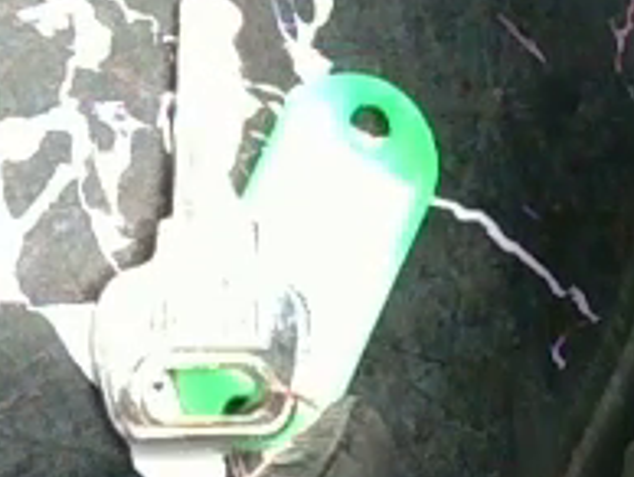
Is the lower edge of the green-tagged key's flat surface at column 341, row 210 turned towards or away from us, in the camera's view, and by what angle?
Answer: towards by 4 degrees
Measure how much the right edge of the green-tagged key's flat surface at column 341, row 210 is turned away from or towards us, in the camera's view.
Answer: away by 22 degrees
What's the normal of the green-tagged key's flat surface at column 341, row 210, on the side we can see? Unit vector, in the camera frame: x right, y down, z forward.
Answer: [0.36, -0.05, -0.93]
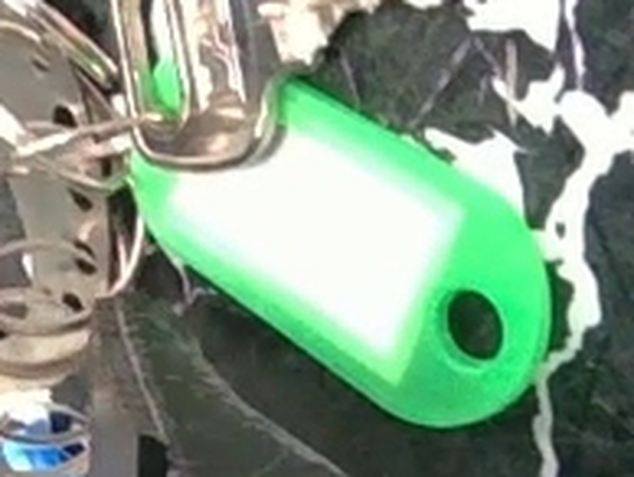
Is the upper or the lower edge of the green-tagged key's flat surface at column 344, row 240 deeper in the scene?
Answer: lower
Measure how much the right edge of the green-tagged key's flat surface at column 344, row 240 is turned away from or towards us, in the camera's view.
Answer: towards by 36 degrees
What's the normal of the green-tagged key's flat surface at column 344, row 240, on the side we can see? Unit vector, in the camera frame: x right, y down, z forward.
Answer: [-0.60, 0.18, -0.78]
